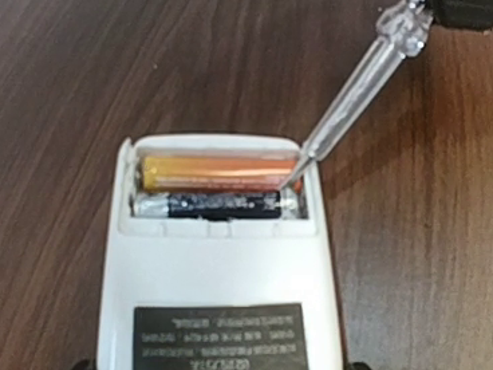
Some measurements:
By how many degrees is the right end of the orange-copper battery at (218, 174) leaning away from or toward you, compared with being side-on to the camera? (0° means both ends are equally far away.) 1 degree away.
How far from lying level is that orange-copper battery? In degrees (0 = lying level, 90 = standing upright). 20 degrees.
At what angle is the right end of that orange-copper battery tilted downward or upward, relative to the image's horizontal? 1 degree down.
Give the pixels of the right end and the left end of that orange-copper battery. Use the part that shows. (295, 175) and (141, 172)
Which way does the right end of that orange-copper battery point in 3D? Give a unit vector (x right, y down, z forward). x=1.00, y=0.02, z=0.08
